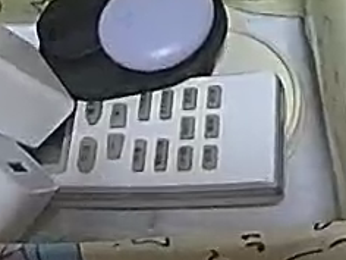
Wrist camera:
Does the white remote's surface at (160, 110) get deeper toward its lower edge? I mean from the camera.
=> no
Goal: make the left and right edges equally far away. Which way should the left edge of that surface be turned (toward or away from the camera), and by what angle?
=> turn it toward the camera by 21°
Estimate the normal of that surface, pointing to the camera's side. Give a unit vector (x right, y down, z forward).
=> x=-0.31, y=-0.43, z=-0.85
